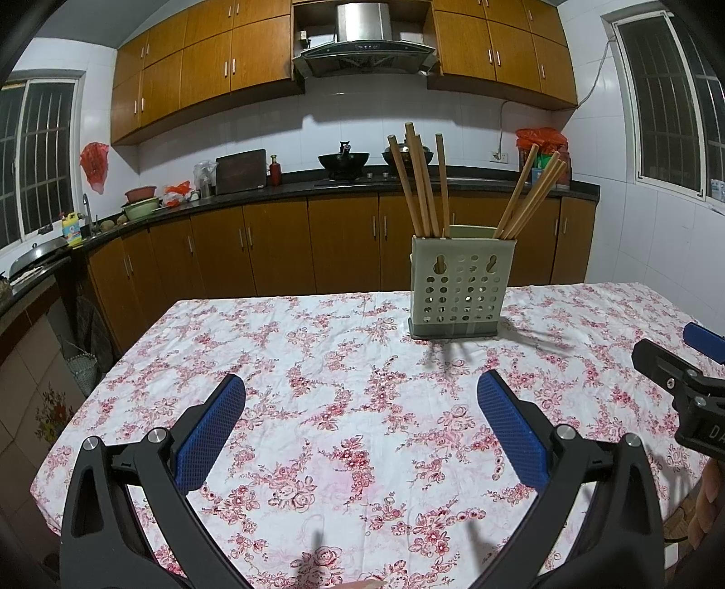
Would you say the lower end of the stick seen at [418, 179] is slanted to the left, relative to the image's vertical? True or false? false
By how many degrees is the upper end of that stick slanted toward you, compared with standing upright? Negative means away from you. 29
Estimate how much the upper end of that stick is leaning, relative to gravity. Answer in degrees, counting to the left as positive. 10
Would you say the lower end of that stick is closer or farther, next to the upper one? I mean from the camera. farther
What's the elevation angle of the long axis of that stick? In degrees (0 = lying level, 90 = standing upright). 60 degrees
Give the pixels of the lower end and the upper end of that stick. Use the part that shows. [427, 236] and [406, 122]
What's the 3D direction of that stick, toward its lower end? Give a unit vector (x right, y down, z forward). [0.27, 0.59, 0.76]
